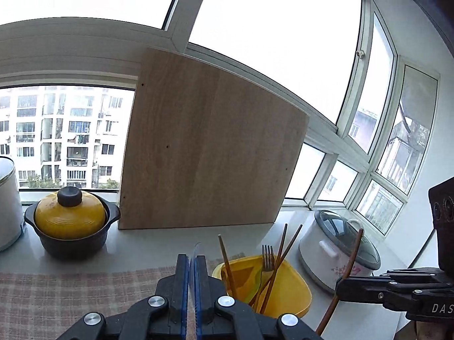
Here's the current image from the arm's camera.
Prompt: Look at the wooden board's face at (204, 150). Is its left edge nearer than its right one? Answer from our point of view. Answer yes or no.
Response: Yes

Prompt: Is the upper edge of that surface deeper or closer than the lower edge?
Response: Closer

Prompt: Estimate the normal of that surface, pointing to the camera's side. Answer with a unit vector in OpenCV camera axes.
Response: x=0.55, y=0.32, z=-0.77

